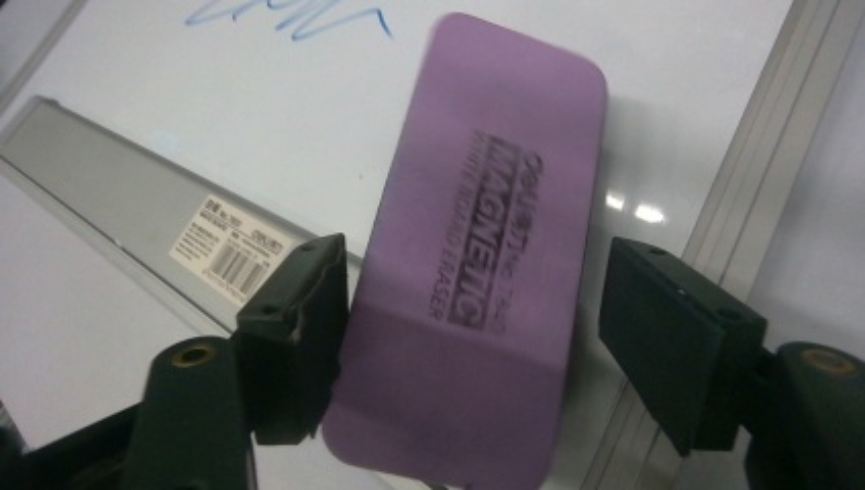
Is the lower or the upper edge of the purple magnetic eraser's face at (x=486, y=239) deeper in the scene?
upper
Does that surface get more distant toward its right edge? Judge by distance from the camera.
yes
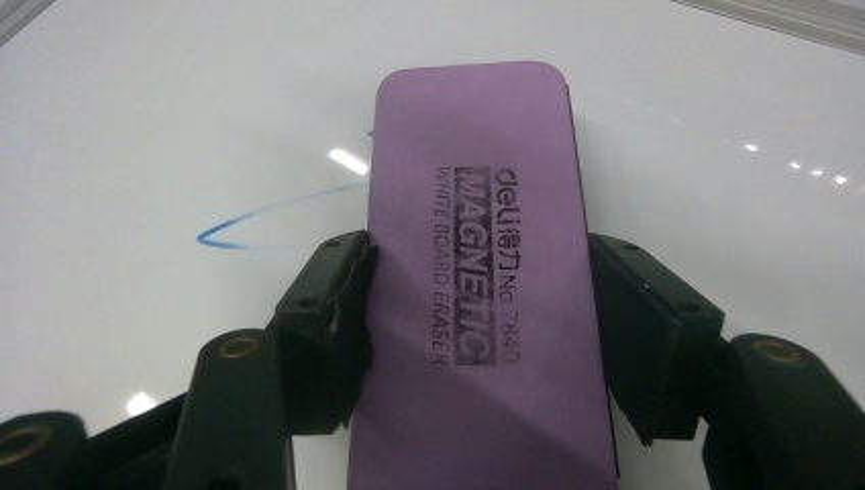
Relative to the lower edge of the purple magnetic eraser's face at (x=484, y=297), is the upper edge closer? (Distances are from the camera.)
no
